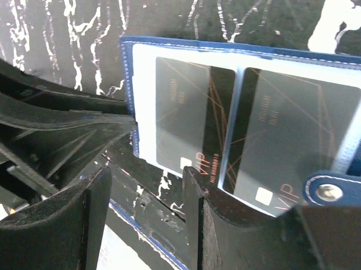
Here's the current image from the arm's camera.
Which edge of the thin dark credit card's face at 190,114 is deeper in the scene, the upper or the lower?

lower

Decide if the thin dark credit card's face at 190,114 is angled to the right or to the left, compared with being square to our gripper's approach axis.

left

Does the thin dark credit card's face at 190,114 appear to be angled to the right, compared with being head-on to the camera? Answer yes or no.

no

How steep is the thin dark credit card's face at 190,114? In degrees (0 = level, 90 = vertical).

5°

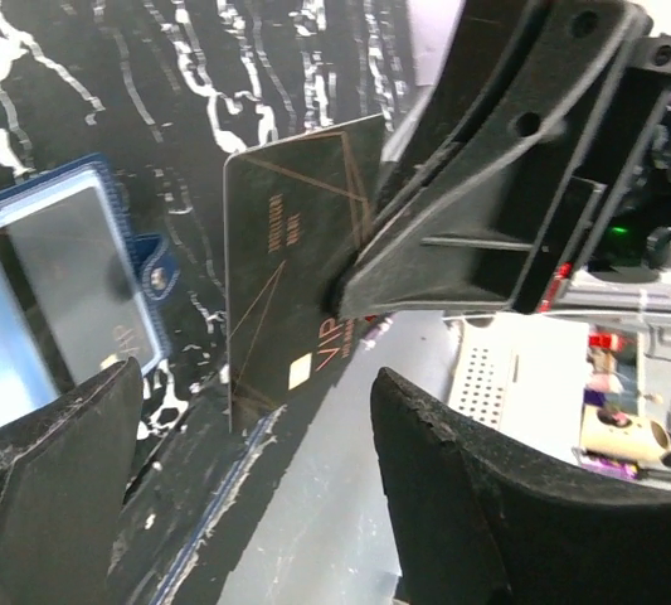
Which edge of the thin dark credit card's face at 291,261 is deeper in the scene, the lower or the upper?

lower

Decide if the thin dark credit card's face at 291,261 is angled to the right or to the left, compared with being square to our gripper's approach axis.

right

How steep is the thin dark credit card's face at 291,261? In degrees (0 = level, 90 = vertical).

26°

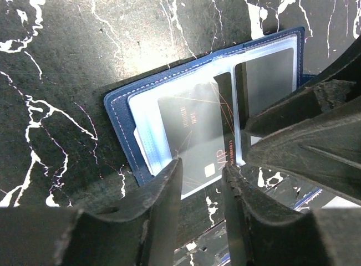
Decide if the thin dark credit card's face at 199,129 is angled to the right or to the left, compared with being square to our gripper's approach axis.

right

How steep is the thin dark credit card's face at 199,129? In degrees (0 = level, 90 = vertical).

2°

